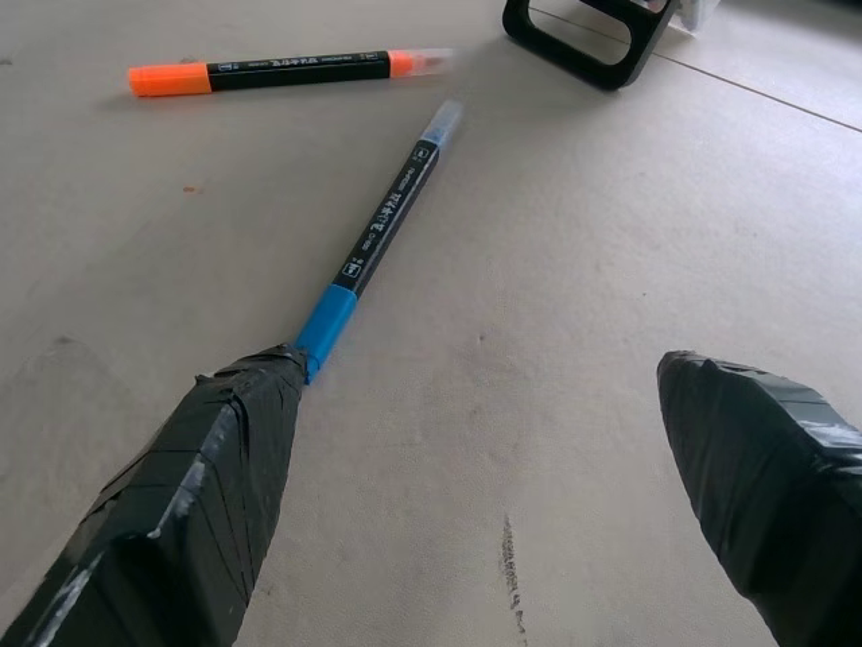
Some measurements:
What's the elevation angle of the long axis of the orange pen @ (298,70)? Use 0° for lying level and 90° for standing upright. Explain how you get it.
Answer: Ends: left (129,84); right (452,59)
Axis, right to left (right, down, forward): [-0.94, 0.20, -0.27]
Up: [0.10, -0.55, -0.83]
Result: 2°.
